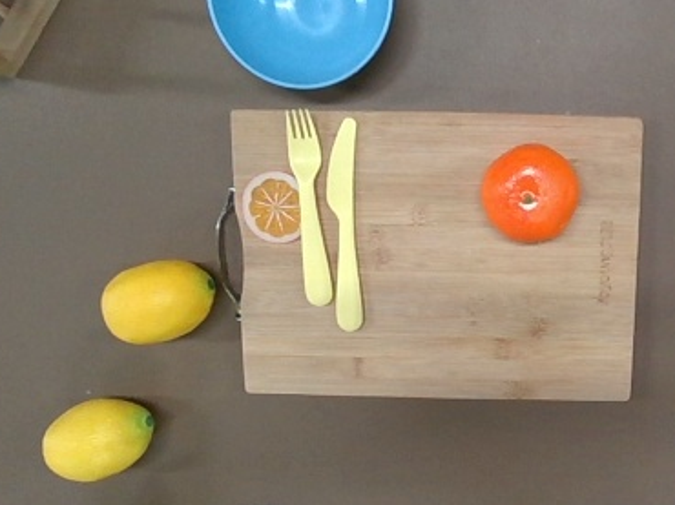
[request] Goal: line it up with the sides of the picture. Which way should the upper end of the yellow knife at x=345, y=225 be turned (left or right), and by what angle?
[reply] Turn it 3° right.
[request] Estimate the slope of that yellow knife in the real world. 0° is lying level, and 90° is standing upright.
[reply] 0°.
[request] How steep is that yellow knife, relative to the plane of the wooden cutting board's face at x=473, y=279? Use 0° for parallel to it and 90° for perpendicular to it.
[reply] 1°.
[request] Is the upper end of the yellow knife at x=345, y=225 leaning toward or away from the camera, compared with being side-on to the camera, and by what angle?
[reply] 6° toward.
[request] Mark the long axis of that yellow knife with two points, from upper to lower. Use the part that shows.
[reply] x=338, y=117 and x=351, y=330
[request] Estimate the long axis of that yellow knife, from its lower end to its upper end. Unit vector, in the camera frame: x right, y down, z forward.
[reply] x=-0.06, y=-0.99, z=-0.15
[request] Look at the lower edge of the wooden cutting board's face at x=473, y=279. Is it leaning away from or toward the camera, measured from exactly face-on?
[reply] Away.
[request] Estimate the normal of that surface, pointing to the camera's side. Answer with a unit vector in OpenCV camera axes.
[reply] x=-0.25, y=0.17, z=-0.95
